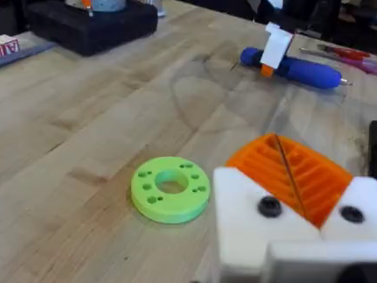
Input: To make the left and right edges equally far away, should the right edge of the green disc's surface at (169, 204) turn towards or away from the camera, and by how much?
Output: turn it towards the camera by 5°
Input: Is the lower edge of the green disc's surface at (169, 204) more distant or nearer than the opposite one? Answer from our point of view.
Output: nearer
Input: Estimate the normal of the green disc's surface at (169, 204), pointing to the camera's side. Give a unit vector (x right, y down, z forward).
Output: x=0.11, y=-0.77, z=-0.63
